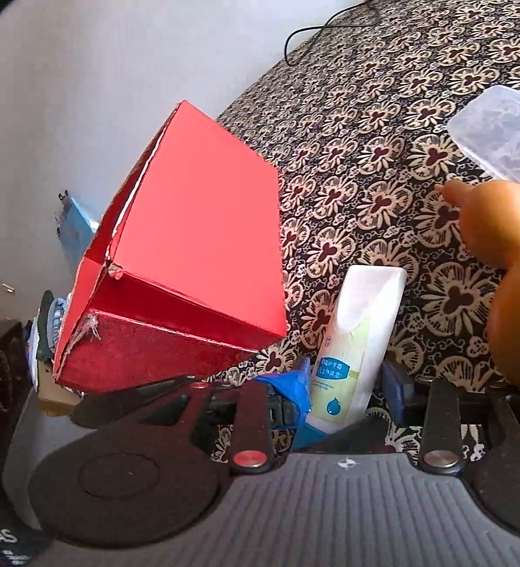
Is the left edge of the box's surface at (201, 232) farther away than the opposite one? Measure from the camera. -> no
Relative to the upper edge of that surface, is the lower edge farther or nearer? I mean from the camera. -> nearer
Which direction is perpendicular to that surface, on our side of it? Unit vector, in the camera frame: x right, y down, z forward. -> x=0.66, y=-0.42, z=-0.62
